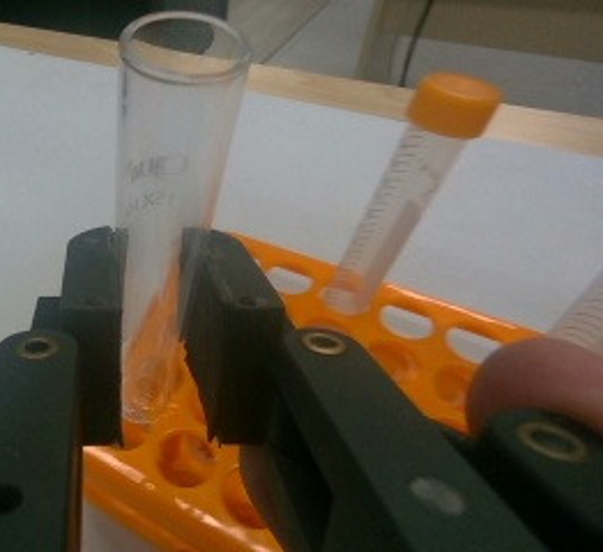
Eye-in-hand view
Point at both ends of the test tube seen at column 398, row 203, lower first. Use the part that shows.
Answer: column 340, row 312 and column 467, row 76
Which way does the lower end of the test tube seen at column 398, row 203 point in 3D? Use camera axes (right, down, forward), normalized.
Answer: x=-0.28, y=0.71, z=0.65
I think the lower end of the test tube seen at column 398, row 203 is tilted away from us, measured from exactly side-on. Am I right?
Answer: Yes
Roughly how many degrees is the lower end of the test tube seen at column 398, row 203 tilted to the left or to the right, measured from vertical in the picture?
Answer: Left by 28°
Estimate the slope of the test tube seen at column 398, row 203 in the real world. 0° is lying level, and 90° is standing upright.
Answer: 83°
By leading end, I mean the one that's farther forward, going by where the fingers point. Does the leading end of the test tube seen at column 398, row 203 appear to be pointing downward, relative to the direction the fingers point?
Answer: Yes
